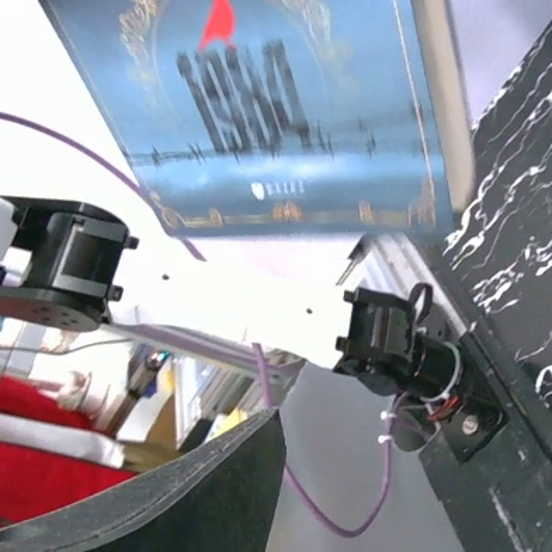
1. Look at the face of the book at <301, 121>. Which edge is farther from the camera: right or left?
Left
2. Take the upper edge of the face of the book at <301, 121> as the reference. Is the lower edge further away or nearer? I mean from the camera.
Further away
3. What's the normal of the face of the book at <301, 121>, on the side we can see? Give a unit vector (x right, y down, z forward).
[-0.40, 0.62, -0.68]
